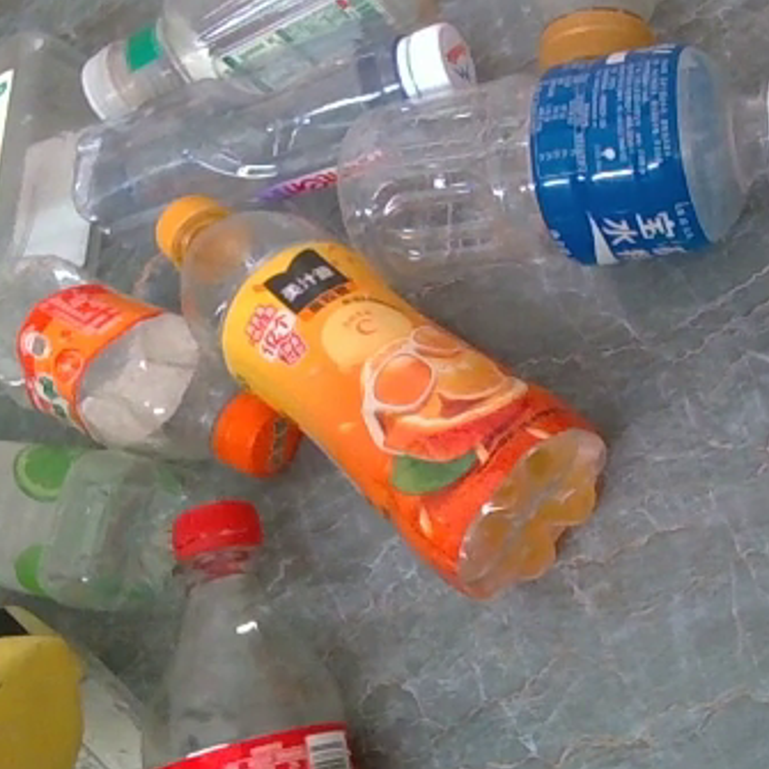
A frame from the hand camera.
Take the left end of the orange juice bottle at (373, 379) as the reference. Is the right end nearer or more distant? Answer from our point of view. nearer
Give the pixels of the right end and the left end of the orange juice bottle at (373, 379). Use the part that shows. (564, 548) and (173, 202)
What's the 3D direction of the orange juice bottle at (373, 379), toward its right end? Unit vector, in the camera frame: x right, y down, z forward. (0.60, 0.54, -0.59)
